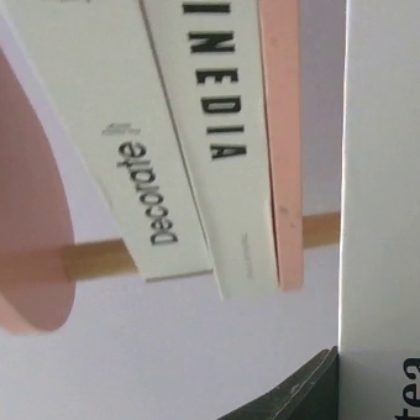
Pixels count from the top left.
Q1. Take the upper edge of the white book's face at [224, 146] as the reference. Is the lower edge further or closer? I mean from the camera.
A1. Further

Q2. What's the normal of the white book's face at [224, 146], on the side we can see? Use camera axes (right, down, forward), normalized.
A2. [0.06, 0.78, -0.62]

